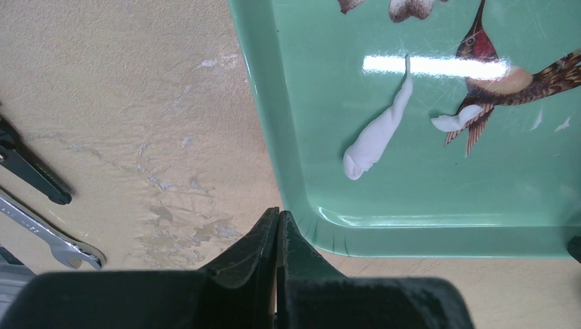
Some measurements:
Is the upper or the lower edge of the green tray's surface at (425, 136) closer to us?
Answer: Upper
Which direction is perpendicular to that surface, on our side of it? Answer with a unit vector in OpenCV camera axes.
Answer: x=-0.12, y=0.66, z=-0.74
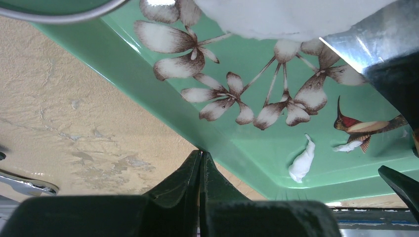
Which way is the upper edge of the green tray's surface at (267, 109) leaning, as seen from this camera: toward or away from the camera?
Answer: Toward
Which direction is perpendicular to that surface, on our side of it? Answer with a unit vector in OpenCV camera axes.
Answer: x=-0.04, y=0.79, z=-0.61
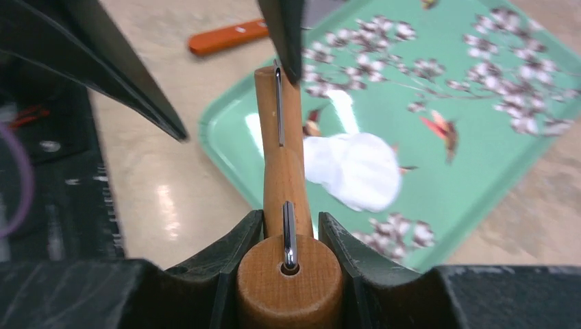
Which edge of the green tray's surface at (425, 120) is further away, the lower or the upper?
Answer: Upper
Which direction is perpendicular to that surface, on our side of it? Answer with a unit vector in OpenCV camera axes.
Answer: x=0.02, y=-0.28, z=-0.96
